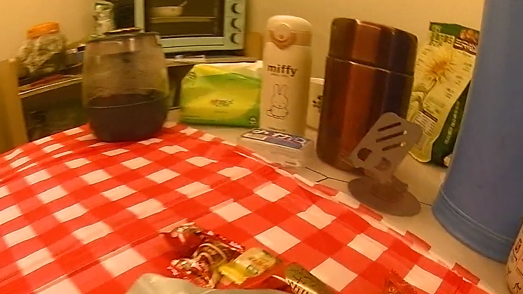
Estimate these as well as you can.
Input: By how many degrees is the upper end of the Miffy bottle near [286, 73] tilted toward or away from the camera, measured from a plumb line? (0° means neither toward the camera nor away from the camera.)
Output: 1 degree toward.
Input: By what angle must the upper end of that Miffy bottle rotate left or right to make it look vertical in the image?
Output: Turn it 4 degrees left.
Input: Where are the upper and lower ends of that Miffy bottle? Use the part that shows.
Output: [289, 15] and [282, 132]
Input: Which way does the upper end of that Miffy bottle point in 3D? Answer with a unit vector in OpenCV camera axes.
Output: [0.06, -0.94, -0.34]
